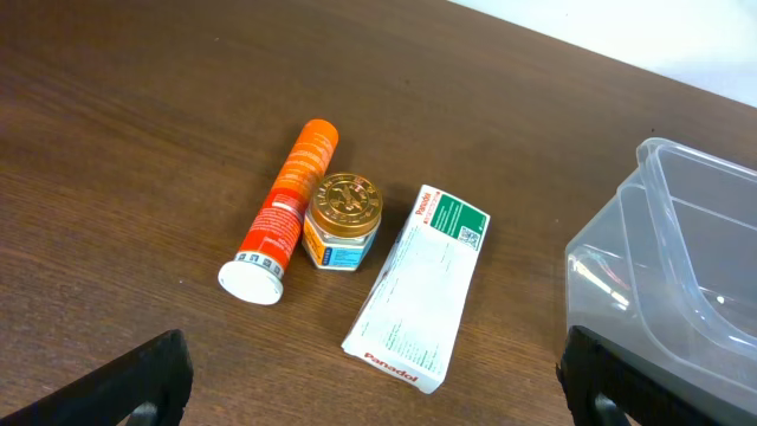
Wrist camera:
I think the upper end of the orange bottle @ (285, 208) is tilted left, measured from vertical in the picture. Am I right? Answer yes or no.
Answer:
No.
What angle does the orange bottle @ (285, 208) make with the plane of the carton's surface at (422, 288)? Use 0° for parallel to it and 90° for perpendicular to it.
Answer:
4°.
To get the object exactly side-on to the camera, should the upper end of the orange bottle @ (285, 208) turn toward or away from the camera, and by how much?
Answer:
Turn it 41° toward the camera.
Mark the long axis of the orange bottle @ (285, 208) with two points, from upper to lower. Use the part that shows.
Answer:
(325, 121) and (244, 300)
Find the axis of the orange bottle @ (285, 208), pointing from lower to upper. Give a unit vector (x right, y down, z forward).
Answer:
(0.16, -0.72, 0.67)
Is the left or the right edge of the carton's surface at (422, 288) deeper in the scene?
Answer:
Right.
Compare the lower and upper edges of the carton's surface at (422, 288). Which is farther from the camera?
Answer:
Upper.
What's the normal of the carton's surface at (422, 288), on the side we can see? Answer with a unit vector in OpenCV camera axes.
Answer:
(0.21, -0.58, -0.79)
